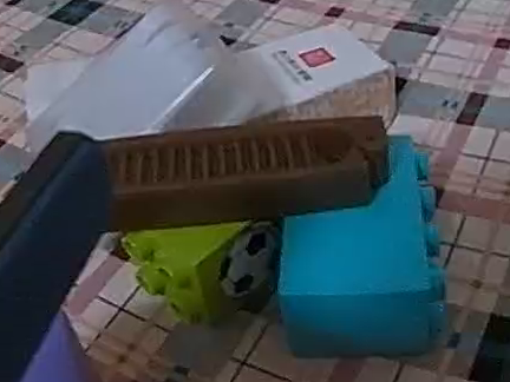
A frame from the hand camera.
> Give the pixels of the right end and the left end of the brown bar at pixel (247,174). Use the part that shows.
(391,154) and (104,187)
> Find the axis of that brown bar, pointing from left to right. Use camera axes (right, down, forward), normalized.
(0.99, -0.14, -0.02)
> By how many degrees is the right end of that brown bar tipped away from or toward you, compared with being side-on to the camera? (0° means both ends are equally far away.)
toward me by 2°
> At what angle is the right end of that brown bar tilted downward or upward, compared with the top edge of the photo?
upward by 7°
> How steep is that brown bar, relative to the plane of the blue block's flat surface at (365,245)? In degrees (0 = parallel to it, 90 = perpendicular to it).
1°
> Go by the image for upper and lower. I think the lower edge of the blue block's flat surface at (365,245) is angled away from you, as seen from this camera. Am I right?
no
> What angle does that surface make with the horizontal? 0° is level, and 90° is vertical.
2°
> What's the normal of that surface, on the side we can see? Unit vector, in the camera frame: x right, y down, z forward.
(-0.09, -0.70, -0.71)
